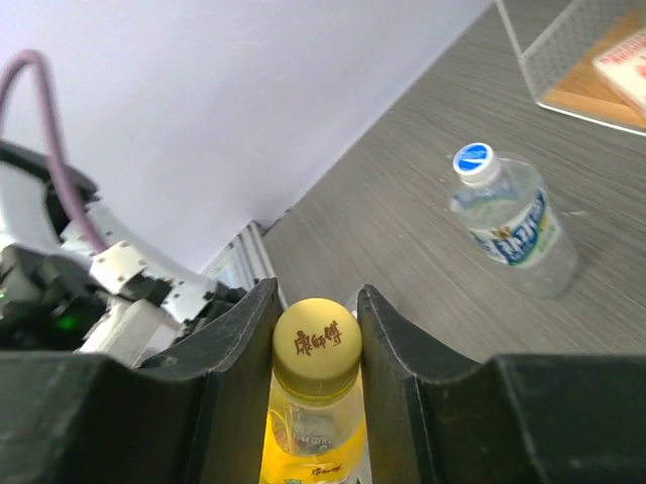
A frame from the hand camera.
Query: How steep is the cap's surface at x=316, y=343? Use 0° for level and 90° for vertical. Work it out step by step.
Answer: Normal (right, down, forward): [0.11, -0.62, -0.78]
Up: [-0.63, -0.48, -0.61]
Result: 45 deg.
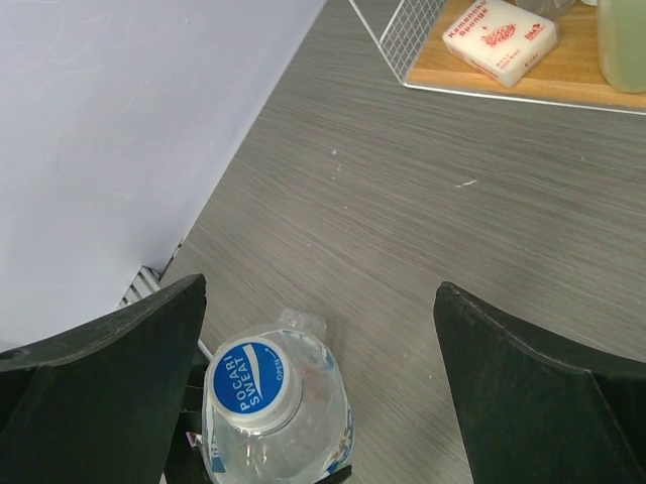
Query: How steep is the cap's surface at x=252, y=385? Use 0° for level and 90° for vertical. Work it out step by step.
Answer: Normal (right, down, forward): [-0.04, -0.46, -0.89]
Up: [-0.56, -0.31, -0.76]
Result: 33 deg.
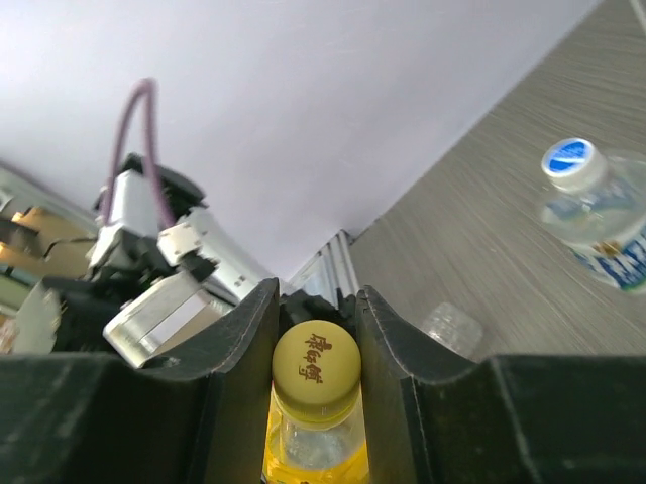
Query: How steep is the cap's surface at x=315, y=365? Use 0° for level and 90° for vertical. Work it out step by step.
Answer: Normal (right, down, forward): [-0.01, -0.68, -0.73]
Up: [-0.74, -0.52, -0.42]
Result: 48 deg.
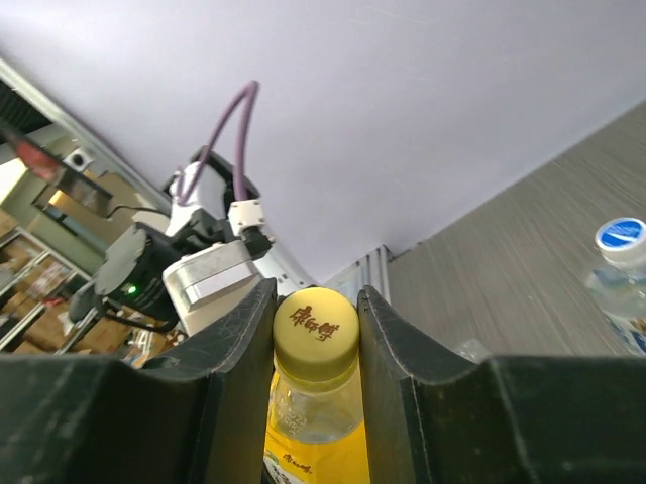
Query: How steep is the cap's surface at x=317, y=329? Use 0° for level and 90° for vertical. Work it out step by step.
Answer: Normal (right, down, forward): [0.01, -0.58, -0.81]
Up: [-0.66, -0.66, -0.36]
Result: 48 deg.
